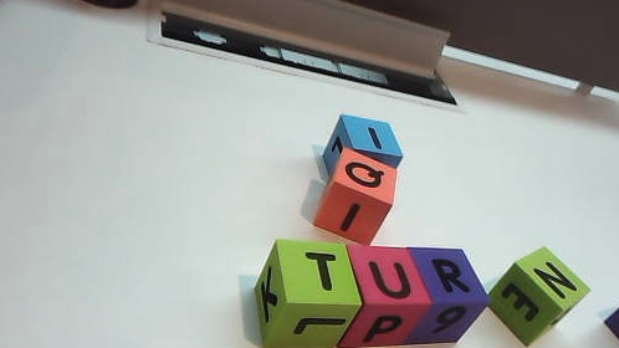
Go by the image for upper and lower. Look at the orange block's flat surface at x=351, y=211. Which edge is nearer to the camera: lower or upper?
The upper edge.
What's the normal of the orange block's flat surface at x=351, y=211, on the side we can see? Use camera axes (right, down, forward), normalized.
[-0.20, 0.55, -0.81]
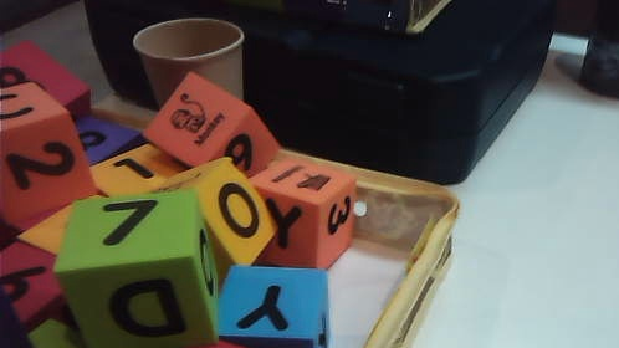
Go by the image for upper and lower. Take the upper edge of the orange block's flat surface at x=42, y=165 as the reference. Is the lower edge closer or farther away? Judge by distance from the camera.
Farther away.
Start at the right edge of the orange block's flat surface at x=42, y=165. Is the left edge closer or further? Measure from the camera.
Closer.
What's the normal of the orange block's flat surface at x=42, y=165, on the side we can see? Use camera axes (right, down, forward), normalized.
[0.62, 0.35, -0.70]
